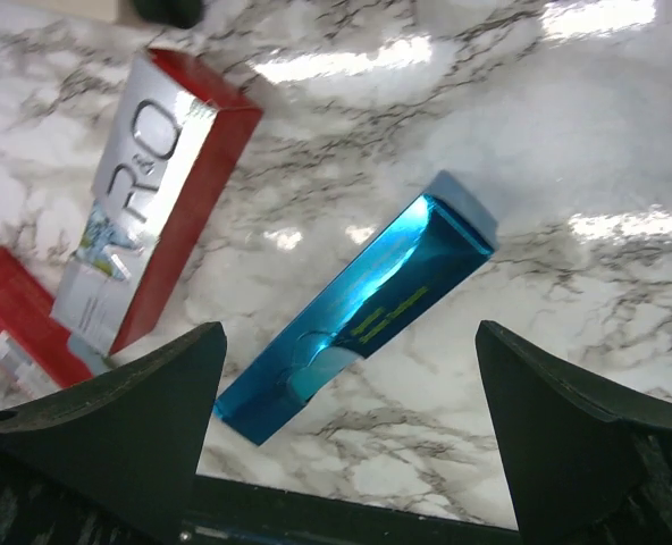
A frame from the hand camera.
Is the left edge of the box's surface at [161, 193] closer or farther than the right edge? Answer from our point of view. Farther
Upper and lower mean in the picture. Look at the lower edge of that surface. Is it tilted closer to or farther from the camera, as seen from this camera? Farther from the camera
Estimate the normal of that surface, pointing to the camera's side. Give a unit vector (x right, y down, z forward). (-0.33, 0.40, -0.85)
